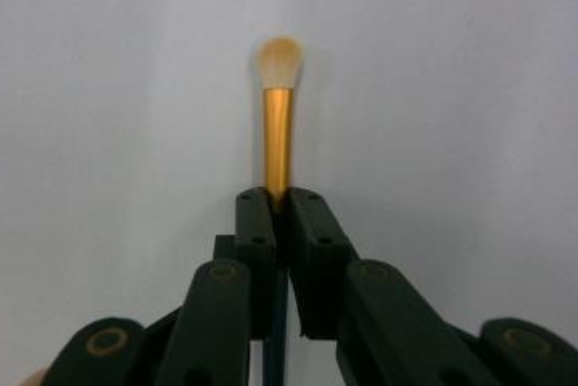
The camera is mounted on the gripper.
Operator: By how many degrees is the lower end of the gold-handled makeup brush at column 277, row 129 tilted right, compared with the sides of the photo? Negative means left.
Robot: -1
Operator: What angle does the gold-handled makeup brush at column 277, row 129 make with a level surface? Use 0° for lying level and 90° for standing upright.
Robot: 3°
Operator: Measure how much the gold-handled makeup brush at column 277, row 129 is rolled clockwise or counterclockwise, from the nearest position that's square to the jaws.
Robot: Clockwise by 1°
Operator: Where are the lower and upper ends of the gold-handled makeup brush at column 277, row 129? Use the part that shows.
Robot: column 275, row 213 and column 279, row 37
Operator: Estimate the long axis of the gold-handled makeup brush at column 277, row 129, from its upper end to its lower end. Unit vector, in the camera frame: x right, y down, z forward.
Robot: (-0.03, 0.98, 0.18)
